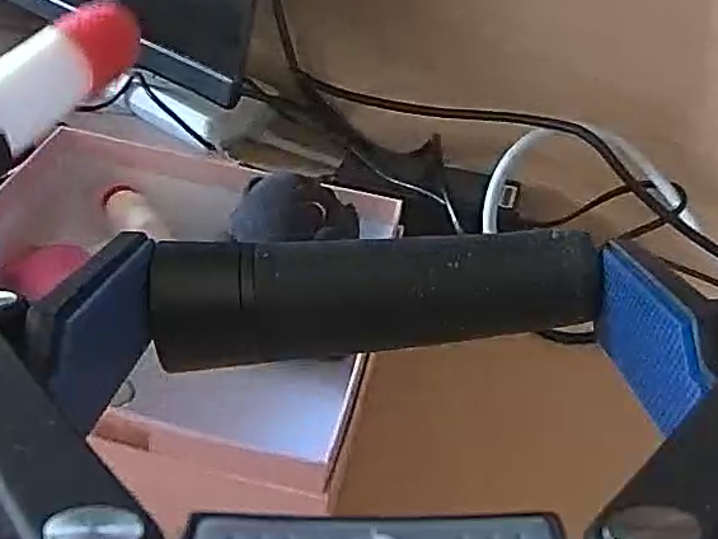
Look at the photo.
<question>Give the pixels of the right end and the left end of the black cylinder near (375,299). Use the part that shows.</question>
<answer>(600,274) and (149,313)</answer>
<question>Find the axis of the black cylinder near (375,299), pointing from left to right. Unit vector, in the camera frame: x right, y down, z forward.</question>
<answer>[0.99, -0.08, 0.13]</answer>
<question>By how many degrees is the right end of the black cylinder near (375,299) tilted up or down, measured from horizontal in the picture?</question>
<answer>Up by 5 degrees</answer>
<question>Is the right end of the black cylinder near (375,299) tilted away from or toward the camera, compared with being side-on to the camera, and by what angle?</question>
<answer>Away by 9 degrees</answer>
